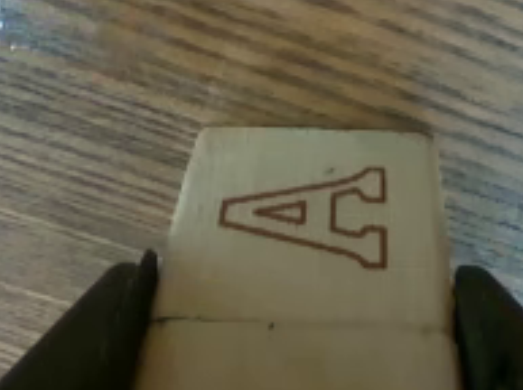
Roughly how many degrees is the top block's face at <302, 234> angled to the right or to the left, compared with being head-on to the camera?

0 degrees

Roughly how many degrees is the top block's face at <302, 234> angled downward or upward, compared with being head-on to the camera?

up by 46 degrees

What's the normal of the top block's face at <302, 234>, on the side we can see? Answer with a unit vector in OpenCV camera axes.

[-0.03, -0.75, -0.67]

